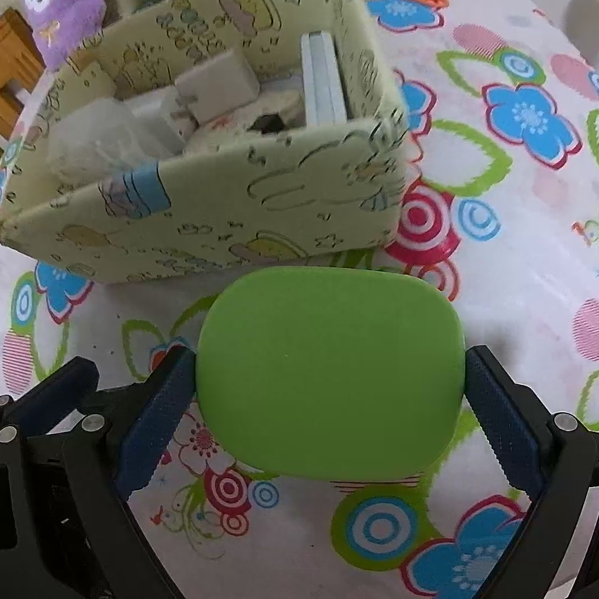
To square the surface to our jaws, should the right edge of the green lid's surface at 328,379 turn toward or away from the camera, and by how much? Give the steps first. Normal (right, down, forward): (-0.12, -0.11, -0.99)
Line between the fingertips: (1.00, 0.01, -0.08)
Result: Turn it 2 degrees away from the camera
